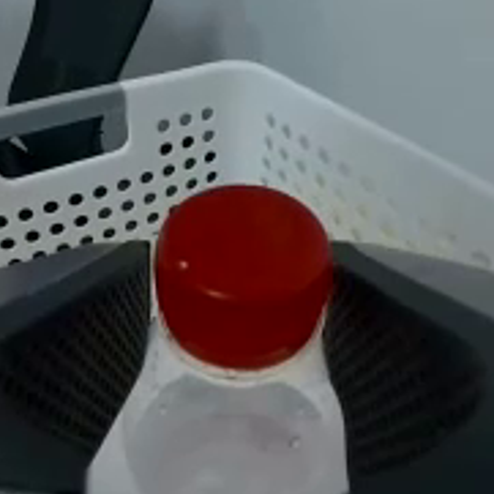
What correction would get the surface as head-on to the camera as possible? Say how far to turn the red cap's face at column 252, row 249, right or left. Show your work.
Normal (right, down, forward): x=0.02, y=-0.40, z=-0.92
Result: Turn it left by 2 degrees
